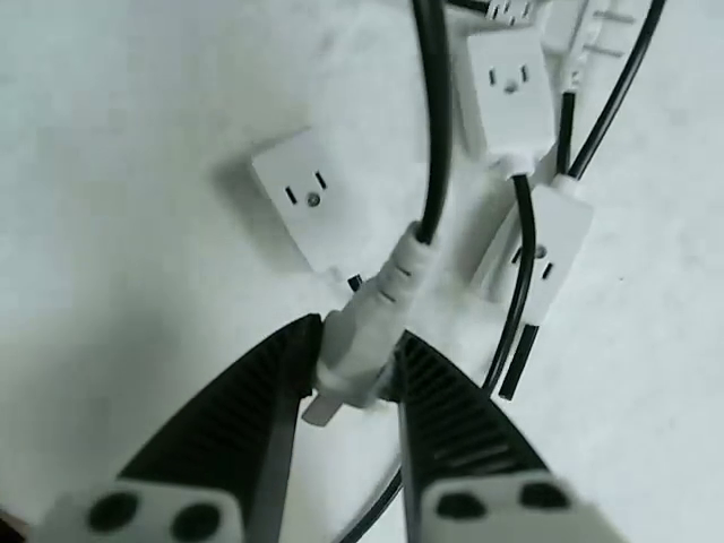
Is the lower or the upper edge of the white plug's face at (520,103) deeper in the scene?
the upper edge

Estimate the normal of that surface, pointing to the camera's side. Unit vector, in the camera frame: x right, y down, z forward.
[-0.01, -0.15, -0.99]

